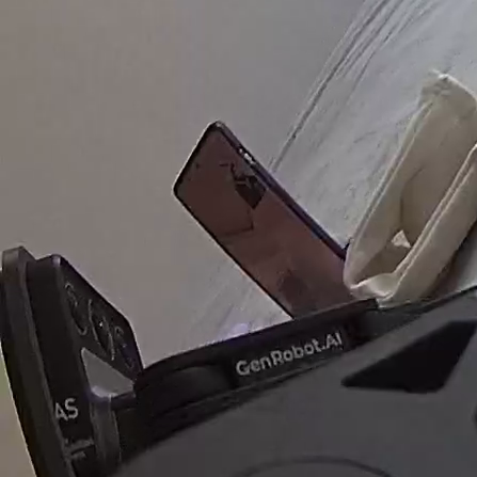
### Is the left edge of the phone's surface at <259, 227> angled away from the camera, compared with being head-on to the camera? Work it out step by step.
Normal (right, down, forward): x=-0.51, y=0.41, z=-0.76
Result: Yes.

